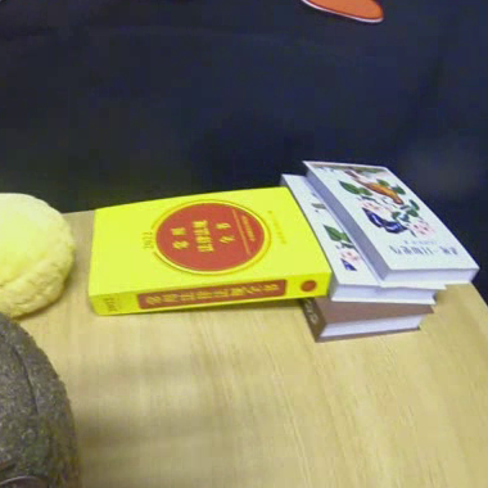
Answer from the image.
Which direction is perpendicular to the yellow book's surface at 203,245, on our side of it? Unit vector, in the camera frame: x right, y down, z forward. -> (0.02, -0.75, -0.66)
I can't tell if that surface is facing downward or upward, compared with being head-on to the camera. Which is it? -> Up
